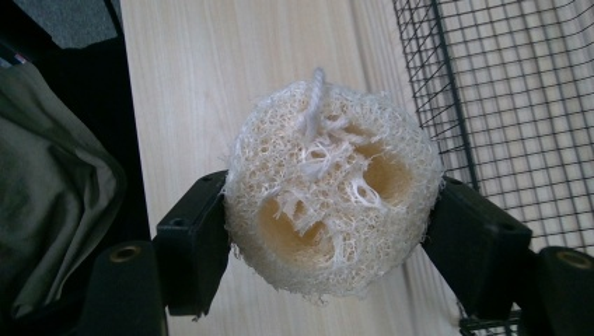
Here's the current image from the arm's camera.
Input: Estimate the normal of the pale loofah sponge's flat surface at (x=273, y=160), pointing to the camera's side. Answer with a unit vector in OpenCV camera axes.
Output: (-0.01, 0.23, -0.97)
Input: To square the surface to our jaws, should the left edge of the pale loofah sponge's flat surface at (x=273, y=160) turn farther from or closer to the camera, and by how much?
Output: Turn it closer to the camera by 1 degree
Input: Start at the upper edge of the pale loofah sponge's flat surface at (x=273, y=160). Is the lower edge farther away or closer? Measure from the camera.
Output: Farther away
